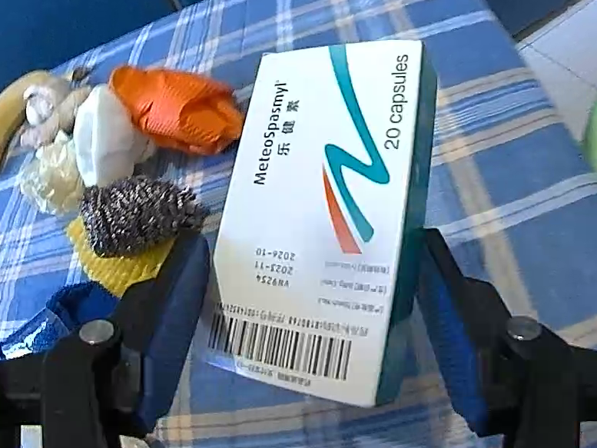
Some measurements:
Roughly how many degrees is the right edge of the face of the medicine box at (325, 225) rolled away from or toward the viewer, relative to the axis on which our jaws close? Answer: toward the viewer by 24°
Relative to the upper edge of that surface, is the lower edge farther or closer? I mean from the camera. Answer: closer
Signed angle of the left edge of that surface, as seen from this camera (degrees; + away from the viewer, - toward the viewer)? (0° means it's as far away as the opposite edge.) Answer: 23
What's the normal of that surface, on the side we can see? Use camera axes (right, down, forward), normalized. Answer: x=-0.43, y=-0.20, z=-0.88
